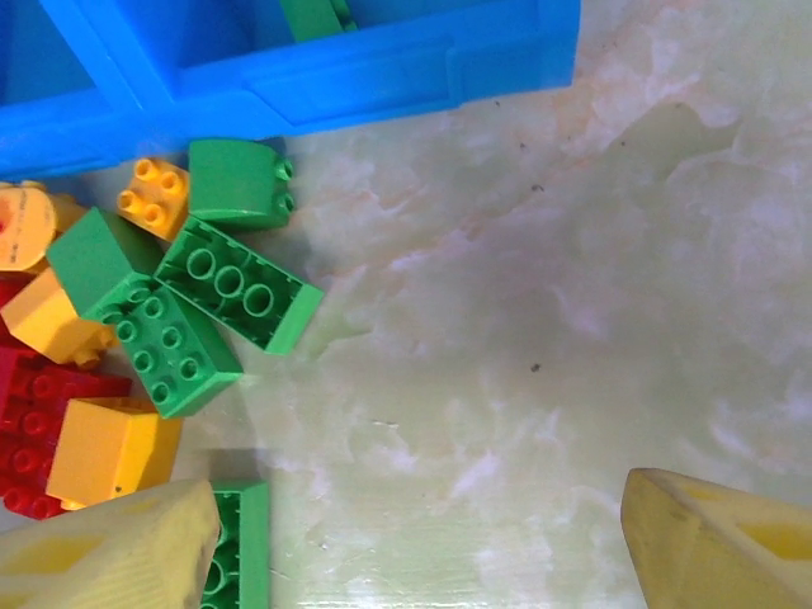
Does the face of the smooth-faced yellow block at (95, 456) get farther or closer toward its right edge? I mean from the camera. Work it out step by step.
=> Normal (right, down, forward): (-0.23, -0.16, -0.96)
Result: Closer.
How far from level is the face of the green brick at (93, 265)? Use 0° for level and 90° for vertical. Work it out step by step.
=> Normal (right, down, forward): (-0.23, -0.16, -0.96)
Up: (-0.23, -0.15, -0.96)
Result: 1°.
